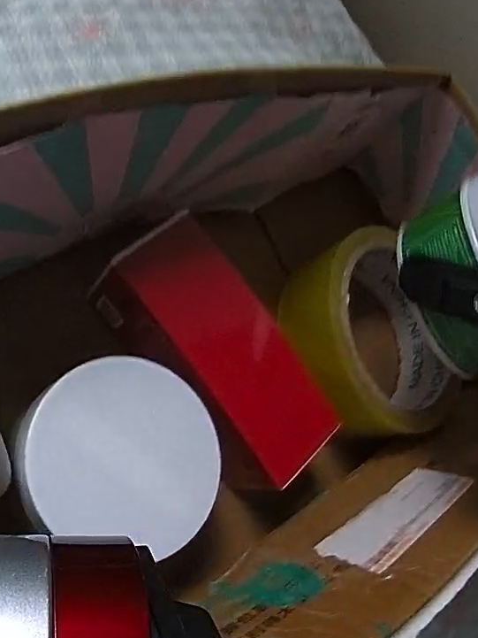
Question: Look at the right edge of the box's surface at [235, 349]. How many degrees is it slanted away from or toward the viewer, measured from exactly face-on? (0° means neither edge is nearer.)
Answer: 31° away from the viewer

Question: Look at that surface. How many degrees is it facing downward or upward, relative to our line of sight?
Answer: 16° upward

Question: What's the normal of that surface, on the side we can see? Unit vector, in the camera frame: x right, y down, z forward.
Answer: [0.50, -0.29, -0.82]

